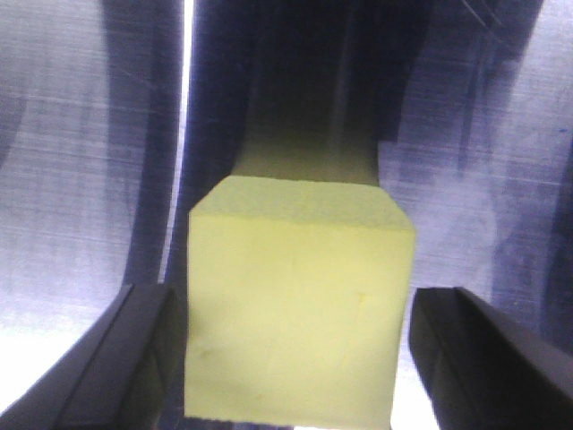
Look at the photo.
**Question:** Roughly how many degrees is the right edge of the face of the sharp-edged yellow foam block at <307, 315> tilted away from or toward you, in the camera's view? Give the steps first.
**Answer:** Normal (right, down, forward): (-0.12, 0.15, -0.98)
Result: 4 degrees toward

